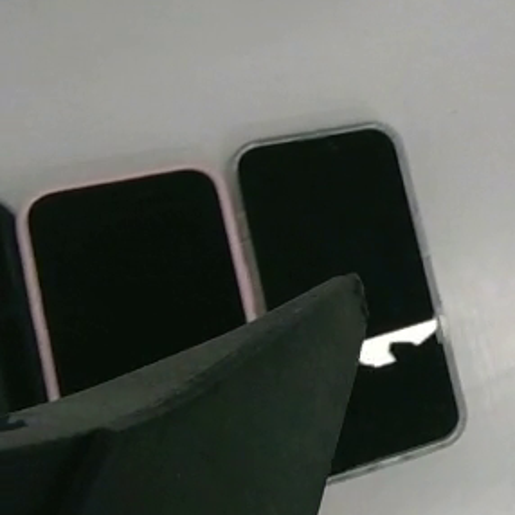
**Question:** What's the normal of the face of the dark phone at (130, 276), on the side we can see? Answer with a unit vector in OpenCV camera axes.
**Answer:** x=-0.08, y=-0.13, z=-0.99

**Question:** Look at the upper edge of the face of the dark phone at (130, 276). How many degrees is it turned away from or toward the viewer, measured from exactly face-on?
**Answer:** away by 6°

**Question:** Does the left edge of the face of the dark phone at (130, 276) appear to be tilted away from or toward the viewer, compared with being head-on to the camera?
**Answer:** away

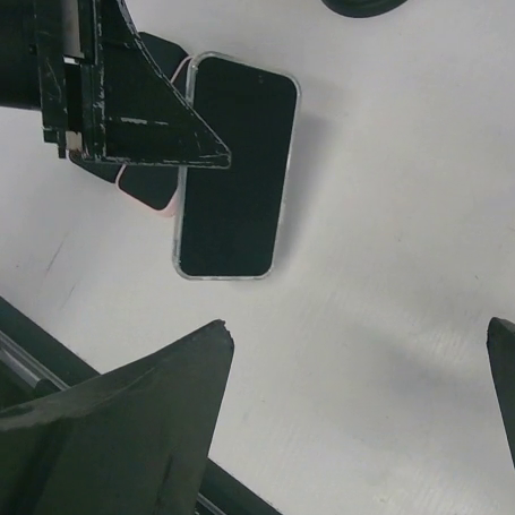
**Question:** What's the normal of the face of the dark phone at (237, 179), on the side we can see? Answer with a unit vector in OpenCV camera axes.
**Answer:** x=0.37, y=0.27, z=-0.89

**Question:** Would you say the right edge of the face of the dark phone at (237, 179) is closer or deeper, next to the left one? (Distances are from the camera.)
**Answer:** deeper

